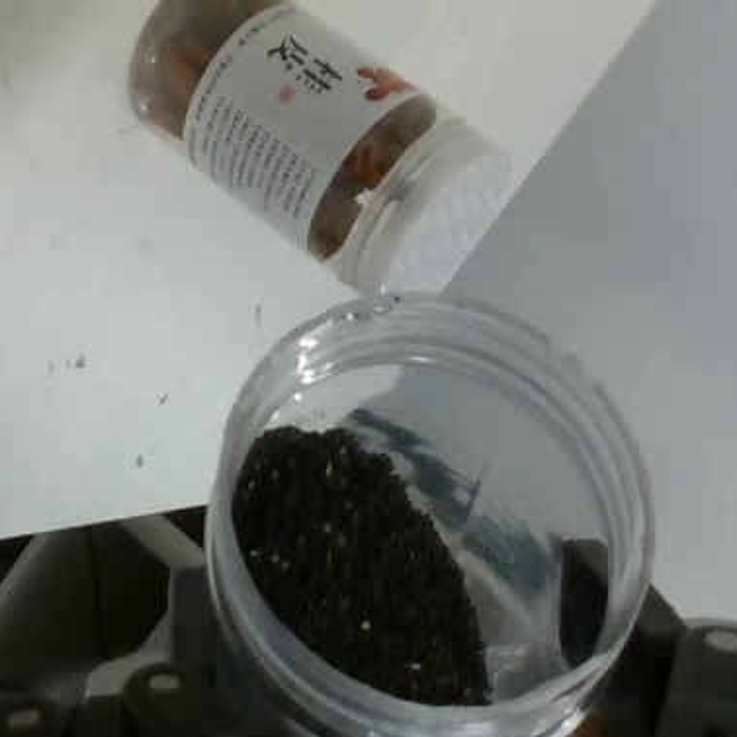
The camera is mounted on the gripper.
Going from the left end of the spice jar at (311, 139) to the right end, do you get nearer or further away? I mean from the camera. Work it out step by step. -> Ends: right (473, 247); left (145, 27)
Axis, left to right (right, down, forward): (0.78, 0.57, -0.25)
Result: Nearer
